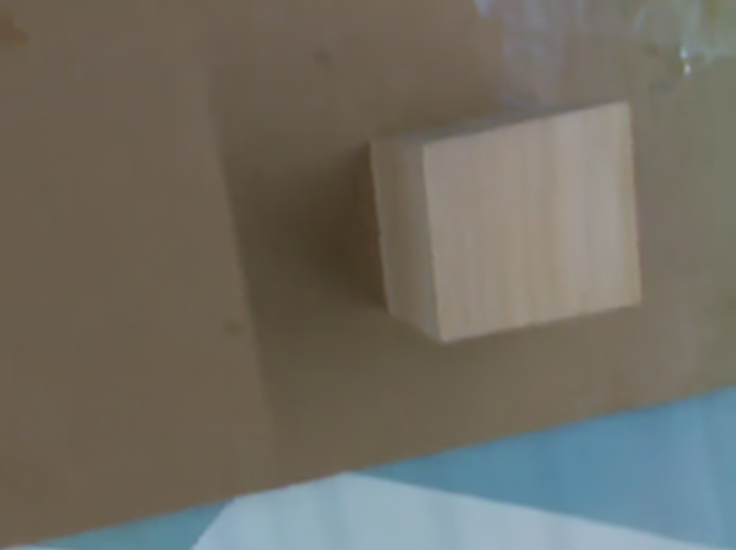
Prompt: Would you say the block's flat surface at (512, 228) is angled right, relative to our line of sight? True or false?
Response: True.

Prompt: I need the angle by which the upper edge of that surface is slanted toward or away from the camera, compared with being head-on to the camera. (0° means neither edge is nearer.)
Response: Toward the camera by 6°.

